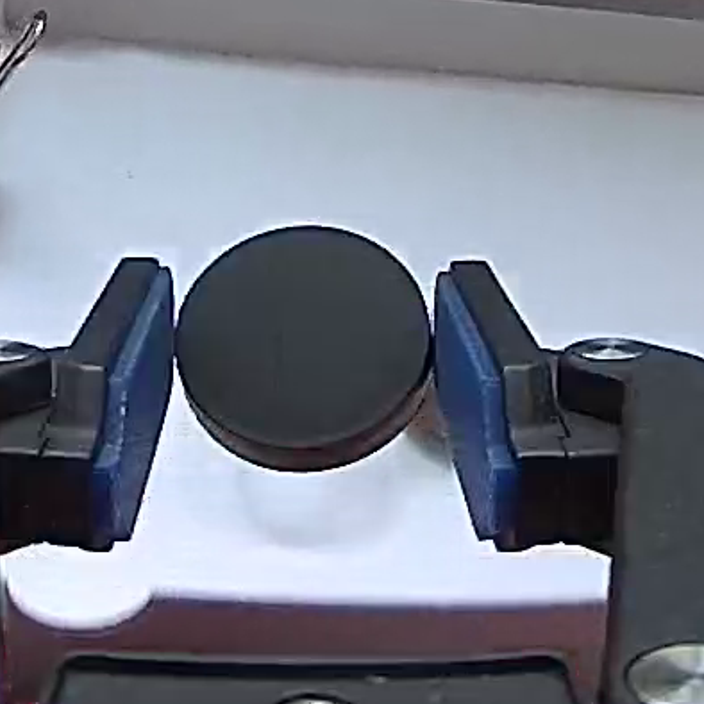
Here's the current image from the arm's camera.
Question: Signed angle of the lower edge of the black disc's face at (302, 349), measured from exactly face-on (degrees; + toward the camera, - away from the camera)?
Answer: 17

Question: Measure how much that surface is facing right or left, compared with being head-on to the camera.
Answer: left by 3 degrees

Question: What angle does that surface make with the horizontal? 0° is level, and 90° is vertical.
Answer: 33 degrees

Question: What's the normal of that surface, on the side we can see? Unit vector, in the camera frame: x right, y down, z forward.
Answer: x=-0.01, y=-0.29, z=-0.96

